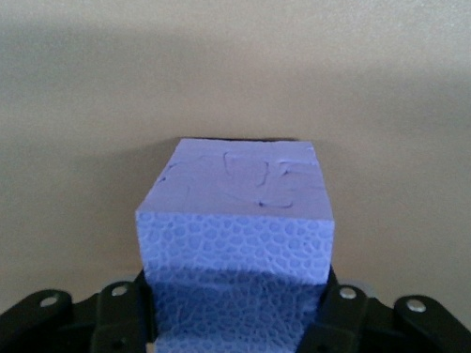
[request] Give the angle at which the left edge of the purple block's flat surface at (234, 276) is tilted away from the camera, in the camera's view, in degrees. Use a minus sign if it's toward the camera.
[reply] 6
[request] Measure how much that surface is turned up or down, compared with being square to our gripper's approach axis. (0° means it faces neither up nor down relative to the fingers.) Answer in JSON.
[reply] {"direction": "down", "degrees": 13}
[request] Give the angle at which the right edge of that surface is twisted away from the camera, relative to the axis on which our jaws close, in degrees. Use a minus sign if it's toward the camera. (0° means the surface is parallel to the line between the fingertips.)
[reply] -1
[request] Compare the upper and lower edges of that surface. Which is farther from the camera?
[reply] the lower edge
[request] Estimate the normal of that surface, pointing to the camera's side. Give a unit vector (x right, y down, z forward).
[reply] x=-0.08, y=0.43, z=-0.90
